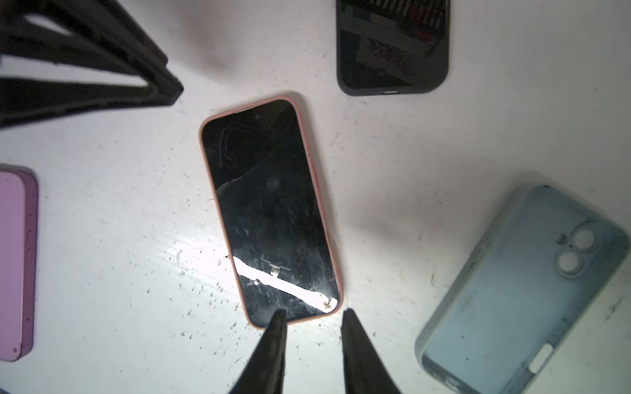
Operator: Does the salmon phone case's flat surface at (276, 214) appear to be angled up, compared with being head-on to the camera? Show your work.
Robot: Normal (right, down, forward): x=-0.06, y=0.09, z=-0.99
Result: No.
